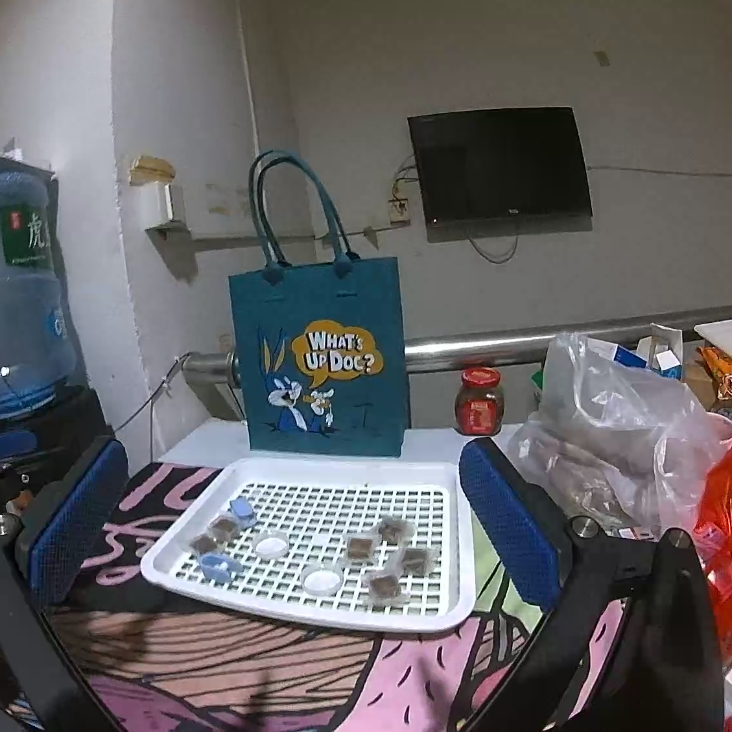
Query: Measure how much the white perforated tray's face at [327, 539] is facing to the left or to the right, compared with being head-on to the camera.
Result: left by 7°
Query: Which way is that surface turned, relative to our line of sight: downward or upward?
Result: up
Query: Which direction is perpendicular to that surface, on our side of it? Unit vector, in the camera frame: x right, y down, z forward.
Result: x=-0.08, y=-0.95, z=-0.30
